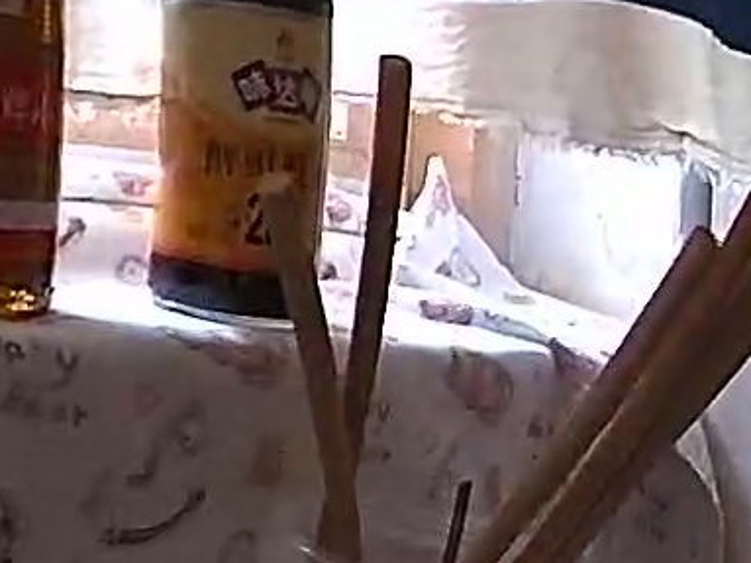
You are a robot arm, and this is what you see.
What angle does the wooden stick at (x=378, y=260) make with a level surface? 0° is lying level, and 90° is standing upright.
65°.
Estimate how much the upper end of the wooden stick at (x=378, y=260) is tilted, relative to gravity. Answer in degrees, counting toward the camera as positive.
25
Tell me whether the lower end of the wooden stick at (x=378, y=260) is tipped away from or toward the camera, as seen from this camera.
Away.
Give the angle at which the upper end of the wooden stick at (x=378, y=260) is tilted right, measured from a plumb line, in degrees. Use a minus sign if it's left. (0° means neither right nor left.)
3
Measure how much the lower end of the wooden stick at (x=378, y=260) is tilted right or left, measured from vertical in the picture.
Left by 7°.
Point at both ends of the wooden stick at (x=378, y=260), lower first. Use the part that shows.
(x=345, y=463) and (x=395, y=54)
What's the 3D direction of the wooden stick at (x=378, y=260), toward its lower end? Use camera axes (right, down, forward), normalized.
x=-0.15, y=0.87, z=0.47
